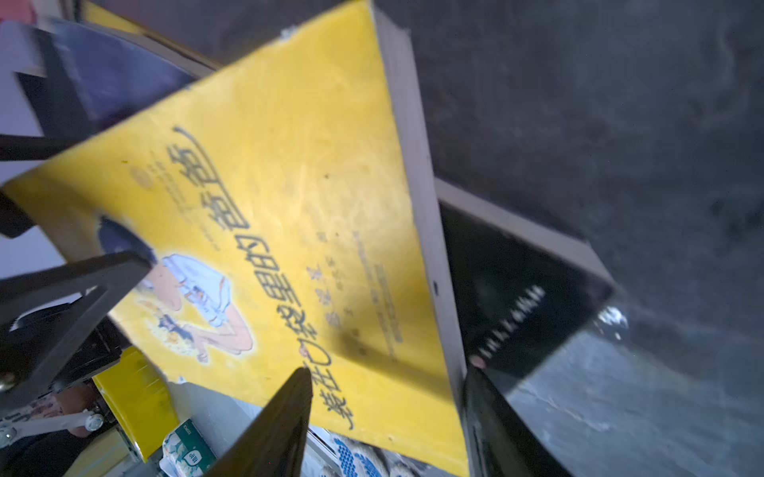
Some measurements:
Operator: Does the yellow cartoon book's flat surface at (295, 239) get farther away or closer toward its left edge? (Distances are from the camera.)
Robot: Farther away.
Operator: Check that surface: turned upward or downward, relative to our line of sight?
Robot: Down.
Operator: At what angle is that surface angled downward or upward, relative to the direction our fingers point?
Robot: Down by 2°.
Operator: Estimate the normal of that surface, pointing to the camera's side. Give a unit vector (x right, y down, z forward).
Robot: x=-0.38, y=0.47, z=-0.80
